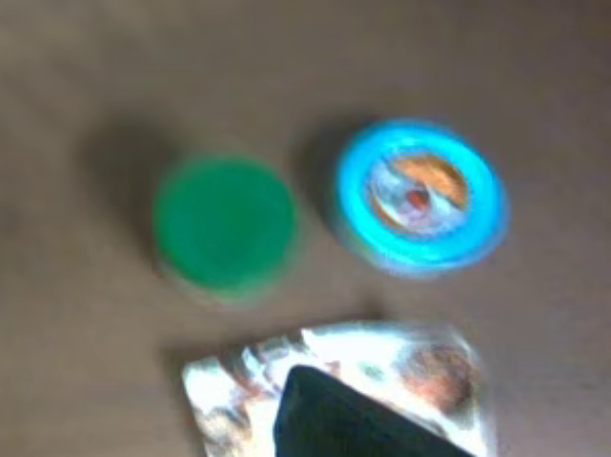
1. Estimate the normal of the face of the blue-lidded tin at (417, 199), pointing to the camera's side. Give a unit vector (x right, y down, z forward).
[0.18, -0.20, -0.96]
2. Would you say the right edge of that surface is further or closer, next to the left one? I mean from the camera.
further
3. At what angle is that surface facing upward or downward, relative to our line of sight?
upward by 15°
